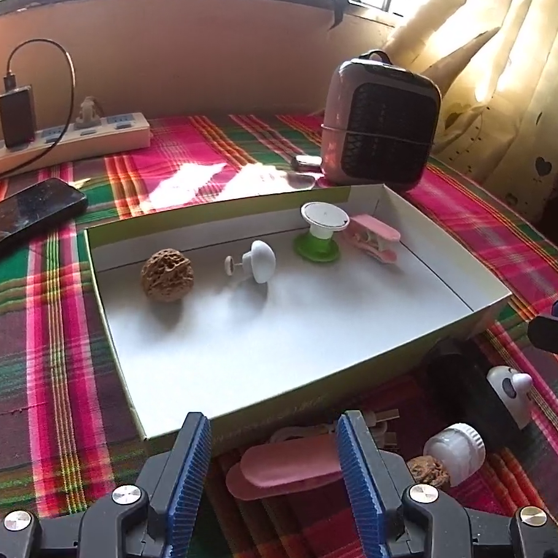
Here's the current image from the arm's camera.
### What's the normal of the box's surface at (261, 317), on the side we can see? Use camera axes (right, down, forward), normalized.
(0.16, -0.75, -0.64)

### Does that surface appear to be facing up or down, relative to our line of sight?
up

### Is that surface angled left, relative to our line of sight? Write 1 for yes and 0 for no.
0

